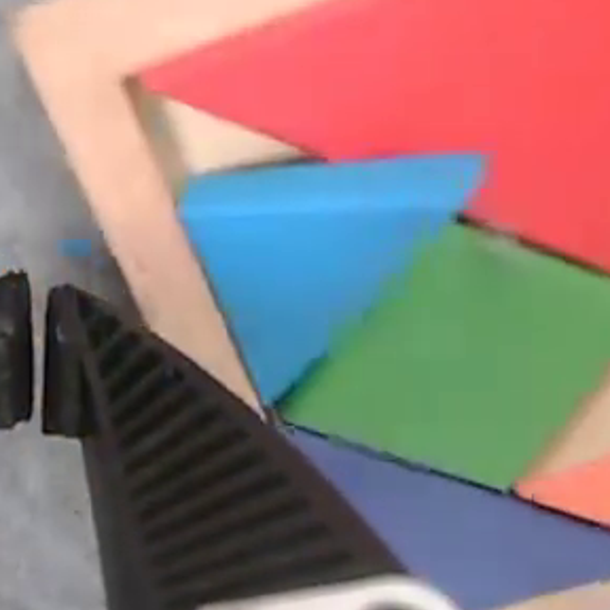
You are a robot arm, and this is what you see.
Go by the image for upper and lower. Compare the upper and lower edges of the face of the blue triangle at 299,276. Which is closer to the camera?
The upper edge

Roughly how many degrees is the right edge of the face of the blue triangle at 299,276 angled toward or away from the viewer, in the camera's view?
Away from the viewer by 8°

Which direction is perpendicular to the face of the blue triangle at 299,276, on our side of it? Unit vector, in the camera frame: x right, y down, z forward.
x=0.11, y=0.63, z=-0.77

